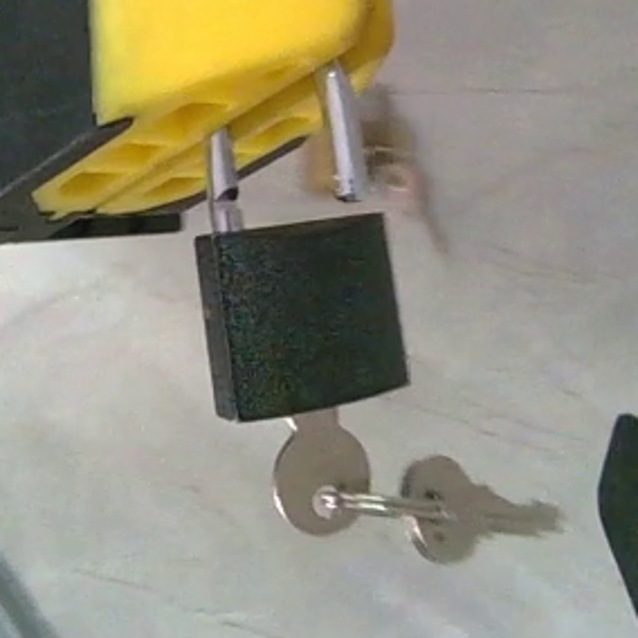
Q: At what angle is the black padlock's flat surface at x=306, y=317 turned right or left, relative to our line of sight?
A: right by 19 deg
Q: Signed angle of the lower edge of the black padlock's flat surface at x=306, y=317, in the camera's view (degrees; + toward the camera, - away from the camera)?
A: -4
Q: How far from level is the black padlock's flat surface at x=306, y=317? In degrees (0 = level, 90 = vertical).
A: 60 deg
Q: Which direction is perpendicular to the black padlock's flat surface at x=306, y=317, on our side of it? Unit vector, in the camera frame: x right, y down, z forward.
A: (0.33, 0.06, -0.94)
